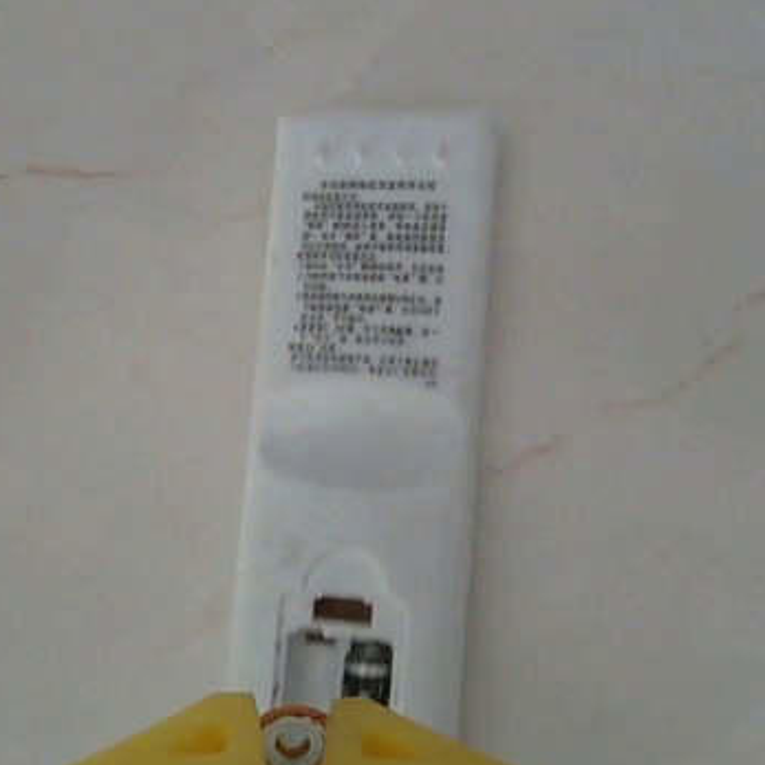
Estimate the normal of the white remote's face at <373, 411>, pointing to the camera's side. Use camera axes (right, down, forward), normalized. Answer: x=-0.10, y=-0.19, z=-0.98
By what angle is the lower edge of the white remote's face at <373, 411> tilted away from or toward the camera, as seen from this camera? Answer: 9 degrees toward
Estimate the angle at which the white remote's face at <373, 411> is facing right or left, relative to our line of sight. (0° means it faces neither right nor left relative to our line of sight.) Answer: 6 degrees left
